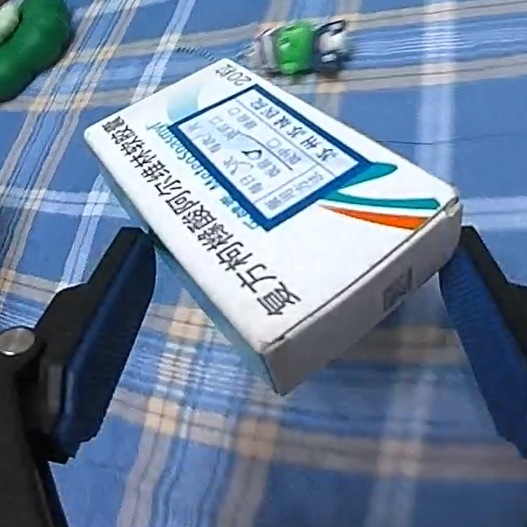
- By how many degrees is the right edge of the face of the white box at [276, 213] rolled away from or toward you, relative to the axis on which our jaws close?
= Toward by 9 degrees
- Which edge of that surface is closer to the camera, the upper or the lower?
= Lower
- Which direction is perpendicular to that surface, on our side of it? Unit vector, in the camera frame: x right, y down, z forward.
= x=-0.19, y=-0.60, z=-0.78
